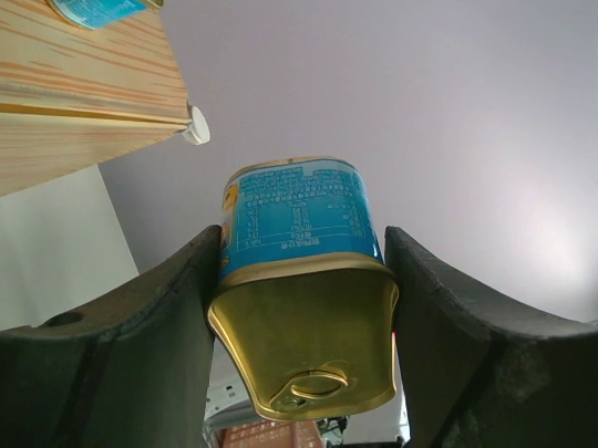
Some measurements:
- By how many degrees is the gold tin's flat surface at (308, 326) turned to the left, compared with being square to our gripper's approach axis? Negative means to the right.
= -4
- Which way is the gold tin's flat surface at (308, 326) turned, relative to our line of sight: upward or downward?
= Down.
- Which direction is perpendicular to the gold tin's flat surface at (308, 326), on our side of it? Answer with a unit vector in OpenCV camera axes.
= [0.06, 0.71, -0.70]
